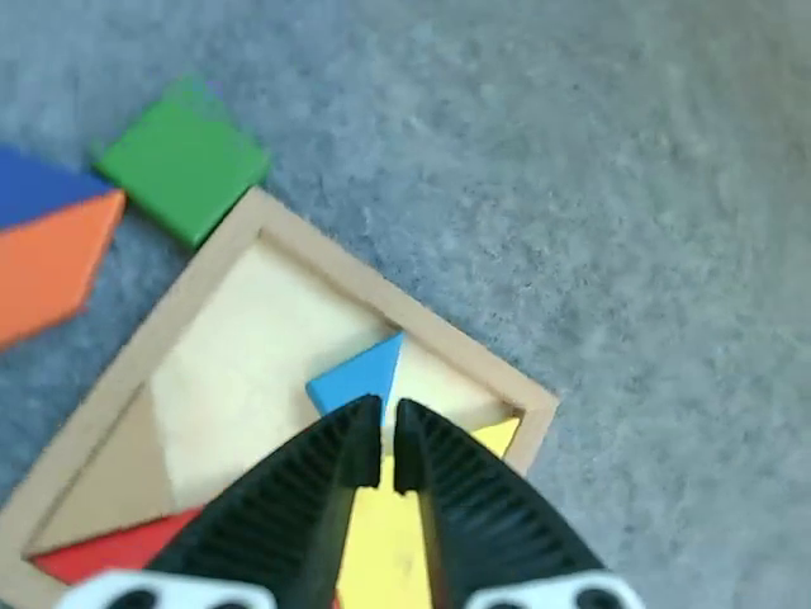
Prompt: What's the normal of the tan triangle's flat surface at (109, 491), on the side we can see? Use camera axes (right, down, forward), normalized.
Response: (0.29, -0.21, -0.93)

